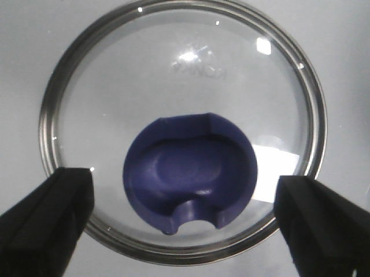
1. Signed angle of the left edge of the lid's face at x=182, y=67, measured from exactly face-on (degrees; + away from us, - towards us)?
-2
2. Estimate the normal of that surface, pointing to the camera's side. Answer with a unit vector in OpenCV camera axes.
[0.04, 0.27, -0.96]
